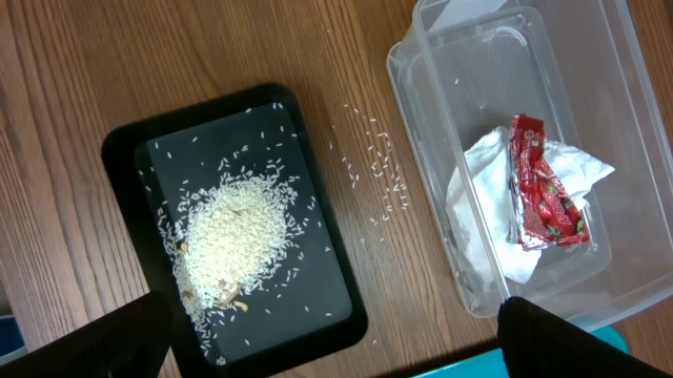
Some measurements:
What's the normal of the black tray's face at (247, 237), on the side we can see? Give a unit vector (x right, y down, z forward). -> x=0.11, y=0.02, z=-0.99
